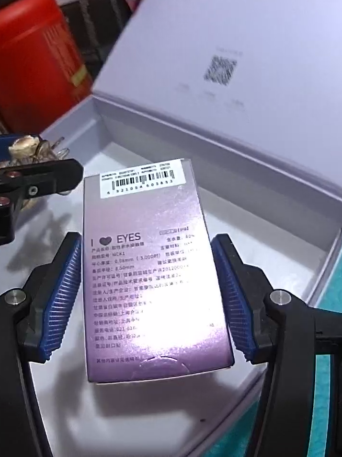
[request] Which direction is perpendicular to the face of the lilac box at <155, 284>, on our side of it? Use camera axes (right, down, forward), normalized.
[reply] x=-0.05, y=-0.43, z=-0.90
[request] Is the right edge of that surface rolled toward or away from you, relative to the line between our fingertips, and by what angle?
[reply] 7° toward
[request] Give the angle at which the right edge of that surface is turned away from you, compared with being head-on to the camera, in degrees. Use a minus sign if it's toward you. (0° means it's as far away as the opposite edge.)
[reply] -5
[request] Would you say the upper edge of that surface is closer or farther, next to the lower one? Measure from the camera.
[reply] farther
